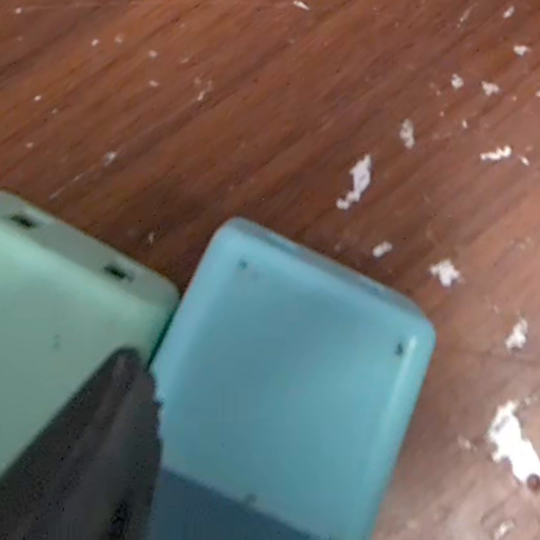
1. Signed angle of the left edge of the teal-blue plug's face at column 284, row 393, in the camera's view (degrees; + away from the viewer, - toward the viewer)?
-2
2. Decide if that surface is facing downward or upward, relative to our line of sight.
Down
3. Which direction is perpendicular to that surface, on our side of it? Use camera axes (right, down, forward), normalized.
[0.01, 0.14, -0.99]
